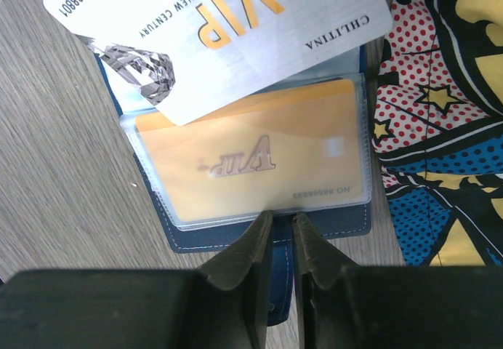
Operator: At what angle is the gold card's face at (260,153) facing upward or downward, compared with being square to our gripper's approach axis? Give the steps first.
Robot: Normal (right, down, forward): [-0.14, 0.51, -0.85]
Fingers: [0.07, -0.76, 0.65]
Result: 18° up.
